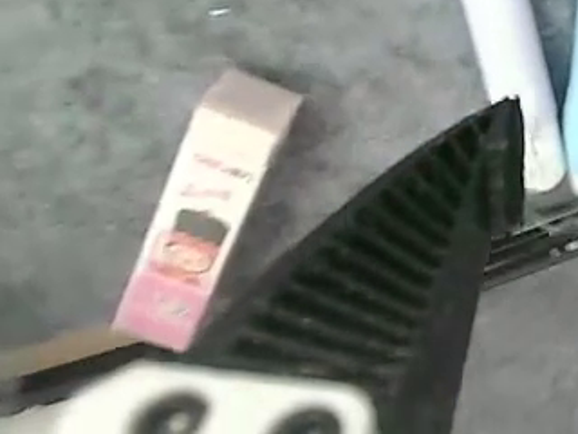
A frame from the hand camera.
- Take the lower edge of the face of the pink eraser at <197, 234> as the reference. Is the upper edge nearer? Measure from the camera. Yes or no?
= yes
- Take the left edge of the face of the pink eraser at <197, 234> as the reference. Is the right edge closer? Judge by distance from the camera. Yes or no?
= yes
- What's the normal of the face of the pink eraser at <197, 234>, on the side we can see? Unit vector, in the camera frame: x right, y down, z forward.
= (-0.25, 0.58, -0.78)
